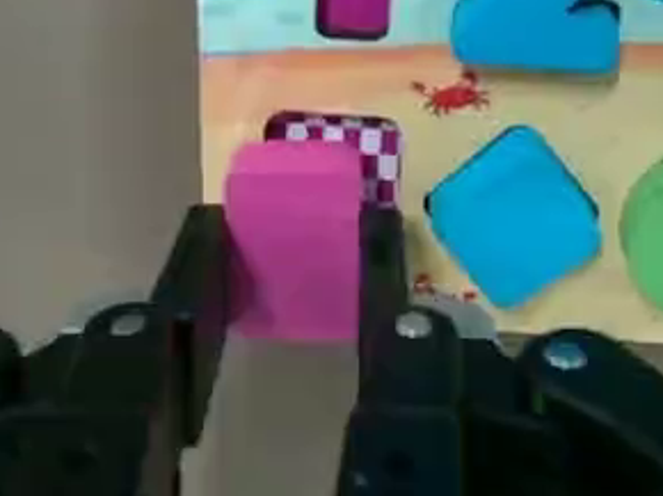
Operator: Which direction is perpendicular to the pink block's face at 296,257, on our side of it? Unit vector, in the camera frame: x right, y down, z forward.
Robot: x=0.00, y=0.43, z=-0.90
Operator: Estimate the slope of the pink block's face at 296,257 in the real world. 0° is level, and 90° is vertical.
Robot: 14°
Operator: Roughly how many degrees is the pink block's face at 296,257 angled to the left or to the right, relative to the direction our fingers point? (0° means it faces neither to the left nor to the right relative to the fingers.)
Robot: Right by 2°
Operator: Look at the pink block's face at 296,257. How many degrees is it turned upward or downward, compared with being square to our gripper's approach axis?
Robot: Down by 1°
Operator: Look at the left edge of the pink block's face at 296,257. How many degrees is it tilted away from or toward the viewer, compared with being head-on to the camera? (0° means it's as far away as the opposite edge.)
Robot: Away by 3°
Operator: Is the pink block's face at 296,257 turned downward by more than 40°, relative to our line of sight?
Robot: No
